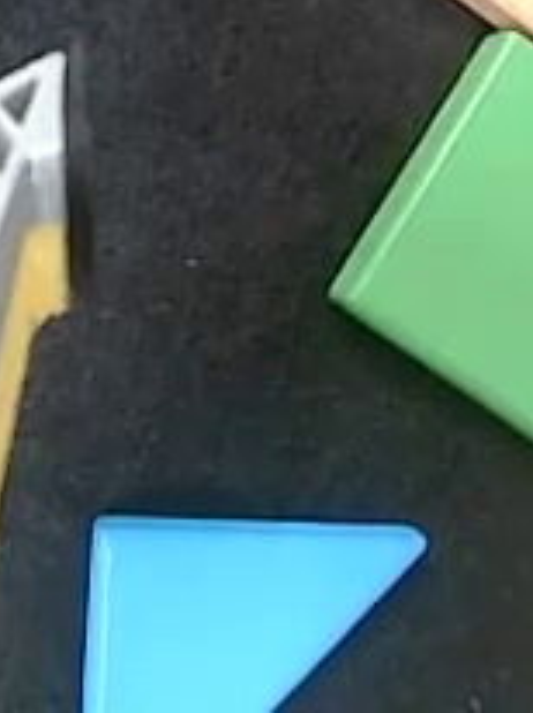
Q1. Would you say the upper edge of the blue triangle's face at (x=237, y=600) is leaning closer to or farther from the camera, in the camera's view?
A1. closer

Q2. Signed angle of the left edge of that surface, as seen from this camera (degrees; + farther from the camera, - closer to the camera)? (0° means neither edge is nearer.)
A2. -7

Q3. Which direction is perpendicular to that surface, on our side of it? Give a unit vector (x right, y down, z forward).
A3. x=0.15, y=0.09, z=-0.99

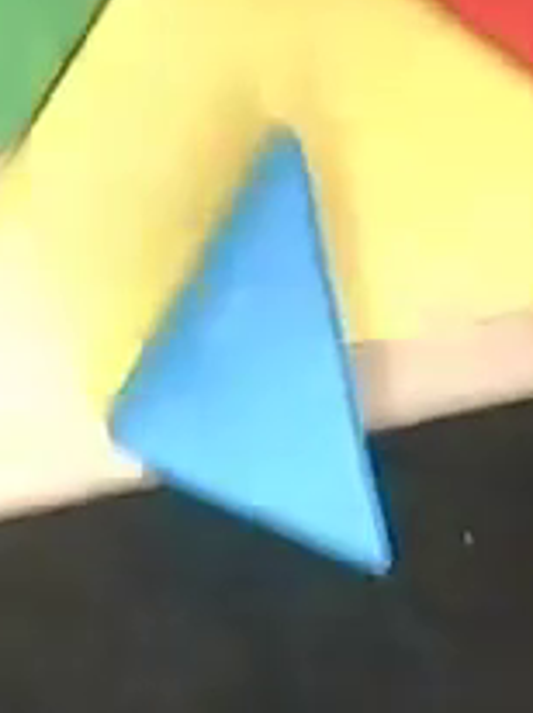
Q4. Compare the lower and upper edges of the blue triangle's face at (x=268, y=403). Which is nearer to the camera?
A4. upper

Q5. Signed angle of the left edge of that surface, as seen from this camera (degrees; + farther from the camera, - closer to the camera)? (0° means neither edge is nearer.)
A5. 4

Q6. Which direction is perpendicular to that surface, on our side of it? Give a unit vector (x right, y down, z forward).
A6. x=-0.07, y=0.27, z=-0.96

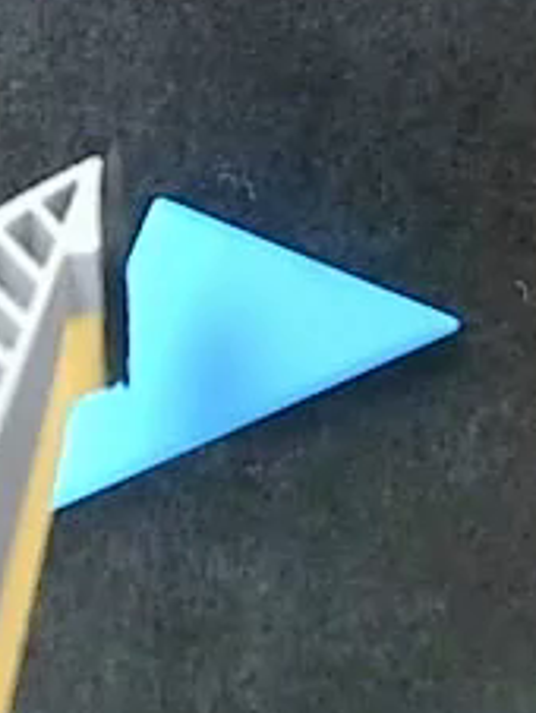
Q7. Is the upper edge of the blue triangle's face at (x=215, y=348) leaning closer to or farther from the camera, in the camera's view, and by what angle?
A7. closer by 10 degrees

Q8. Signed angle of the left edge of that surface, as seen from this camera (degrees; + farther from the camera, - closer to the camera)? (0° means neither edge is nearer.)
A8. -3

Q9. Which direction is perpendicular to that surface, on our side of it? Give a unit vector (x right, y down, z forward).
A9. x=0.08, y=0.18, z=-0.98

